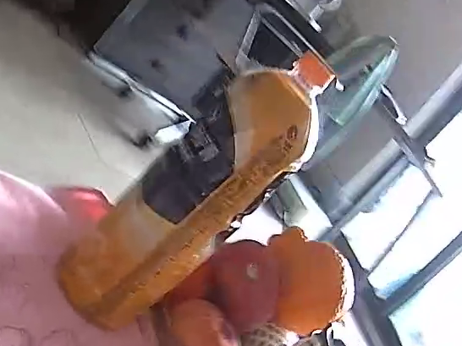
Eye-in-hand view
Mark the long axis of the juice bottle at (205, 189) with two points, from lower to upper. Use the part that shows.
(77, 311) and (322, 60)
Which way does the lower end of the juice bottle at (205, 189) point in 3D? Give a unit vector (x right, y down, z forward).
[-0.70, 0.67, 0.25]
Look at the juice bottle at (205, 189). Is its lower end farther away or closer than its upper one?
farther away
